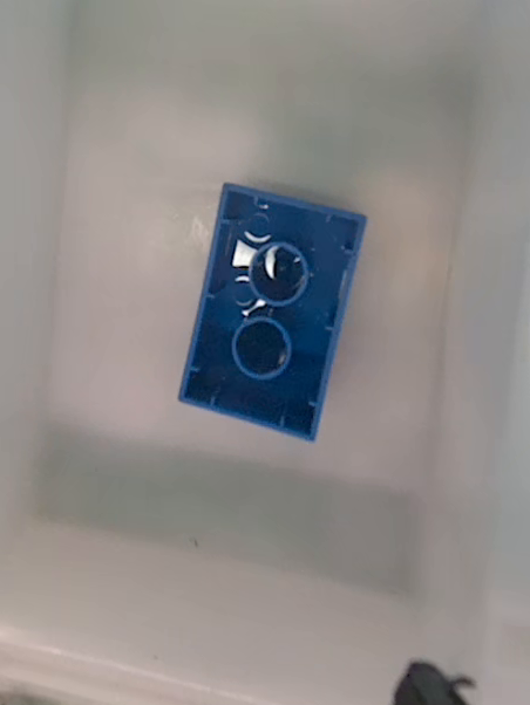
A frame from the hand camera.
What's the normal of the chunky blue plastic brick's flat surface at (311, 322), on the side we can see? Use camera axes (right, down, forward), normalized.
x=-0.04, y=0.16, z=-0.99
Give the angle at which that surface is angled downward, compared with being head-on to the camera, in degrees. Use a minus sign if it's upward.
7
